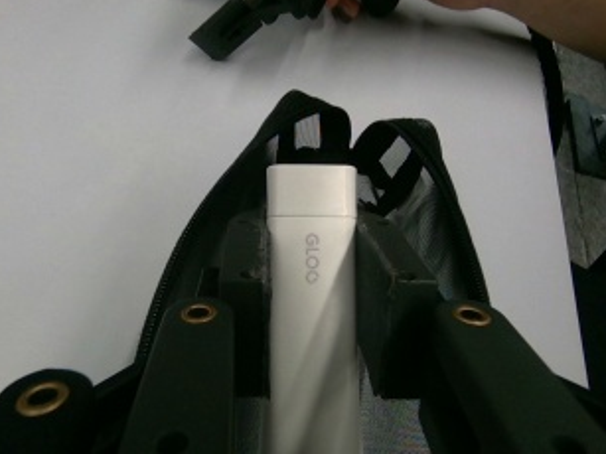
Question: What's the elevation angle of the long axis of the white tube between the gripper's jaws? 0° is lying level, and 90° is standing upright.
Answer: 21°

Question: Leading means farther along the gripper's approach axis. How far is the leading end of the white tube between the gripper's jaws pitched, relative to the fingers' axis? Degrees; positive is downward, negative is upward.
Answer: -61

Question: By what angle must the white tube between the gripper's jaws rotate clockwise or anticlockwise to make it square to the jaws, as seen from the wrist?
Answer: turn it clockwise by 2°

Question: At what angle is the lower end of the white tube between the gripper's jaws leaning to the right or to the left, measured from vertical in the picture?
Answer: to the right by 2°

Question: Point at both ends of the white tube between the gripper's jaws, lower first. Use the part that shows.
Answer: (x=319, y=453) and (x=307, y=165)

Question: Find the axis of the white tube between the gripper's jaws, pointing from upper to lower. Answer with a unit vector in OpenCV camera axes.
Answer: x=0.04, y=0.98, z=-0.18

